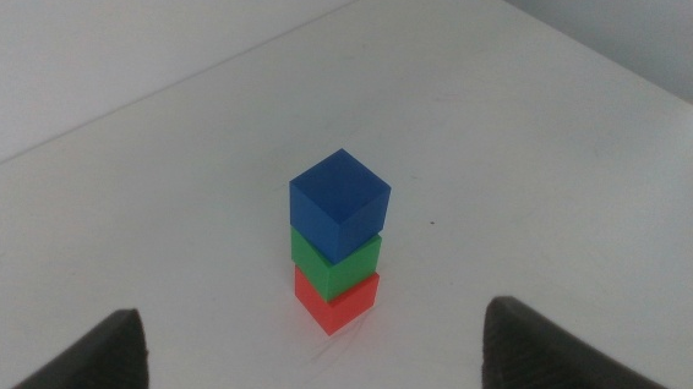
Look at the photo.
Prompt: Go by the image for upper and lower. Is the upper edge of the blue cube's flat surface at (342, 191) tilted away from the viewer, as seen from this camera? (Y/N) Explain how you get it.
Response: Normal (right, down, forward): x=0.03, y=-0.60, z=-0.80
Result: Y

